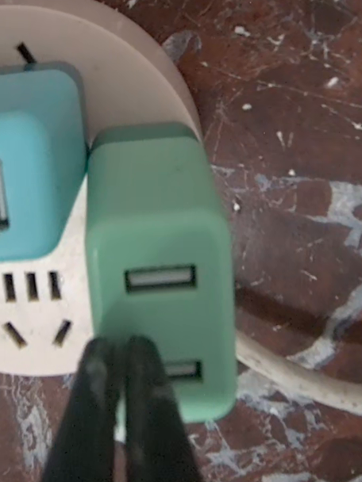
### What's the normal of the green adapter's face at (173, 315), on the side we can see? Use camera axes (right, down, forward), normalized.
(0.12, 0.47, -0.88)

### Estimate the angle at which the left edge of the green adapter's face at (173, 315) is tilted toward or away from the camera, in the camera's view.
7° toward the camera

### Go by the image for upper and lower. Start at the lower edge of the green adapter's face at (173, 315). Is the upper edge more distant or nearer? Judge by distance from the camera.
nearer

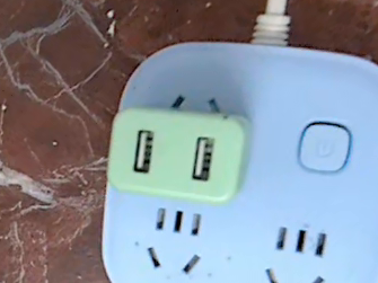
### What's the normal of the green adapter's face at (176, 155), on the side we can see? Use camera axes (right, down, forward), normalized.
(-0.09, 0.05, -0.99)

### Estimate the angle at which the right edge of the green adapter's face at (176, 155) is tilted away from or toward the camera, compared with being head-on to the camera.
6° toward the camera

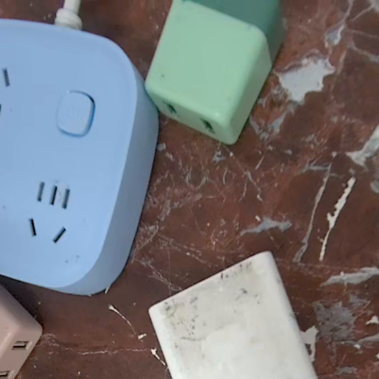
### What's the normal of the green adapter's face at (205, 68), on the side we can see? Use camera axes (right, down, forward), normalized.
(-0.29, -0.24, -0.93)

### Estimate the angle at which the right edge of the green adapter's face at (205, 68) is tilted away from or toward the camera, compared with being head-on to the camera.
17° toward the camera

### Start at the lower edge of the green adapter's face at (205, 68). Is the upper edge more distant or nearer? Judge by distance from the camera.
more distant

